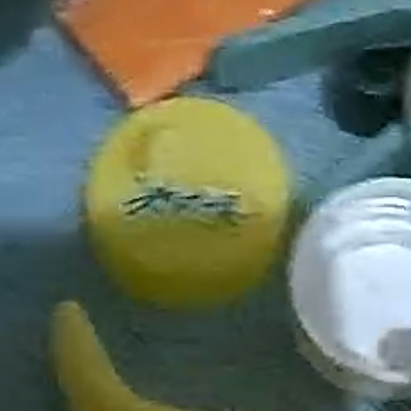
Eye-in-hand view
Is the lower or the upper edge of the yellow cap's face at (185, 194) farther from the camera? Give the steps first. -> Normal (right, down, forward): (-0.04, -0.41, -0.91)
Result: The upper edge.
